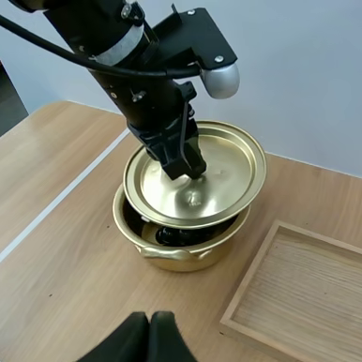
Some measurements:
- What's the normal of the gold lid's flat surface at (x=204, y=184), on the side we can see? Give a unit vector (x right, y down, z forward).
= [-0.13, -0.66, -0.74]
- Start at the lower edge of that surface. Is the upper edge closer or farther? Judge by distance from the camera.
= Farther.
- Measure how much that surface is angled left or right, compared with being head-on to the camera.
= 6° left.
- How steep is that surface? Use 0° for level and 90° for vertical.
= 6°.
